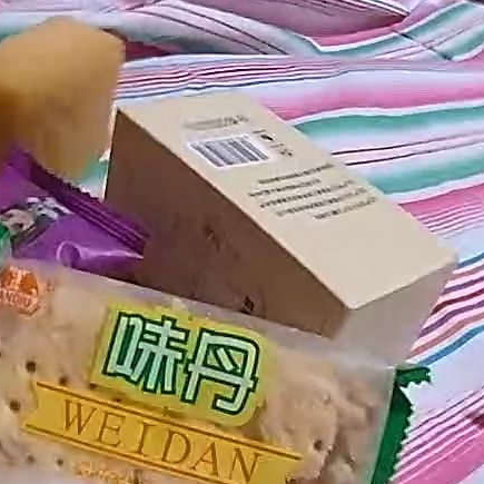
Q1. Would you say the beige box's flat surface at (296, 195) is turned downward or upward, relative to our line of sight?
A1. Upward.

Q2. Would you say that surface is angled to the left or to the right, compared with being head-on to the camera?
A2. To the right.

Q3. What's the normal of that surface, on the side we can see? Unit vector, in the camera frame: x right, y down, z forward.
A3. [0.26, -0.78, -0.56]

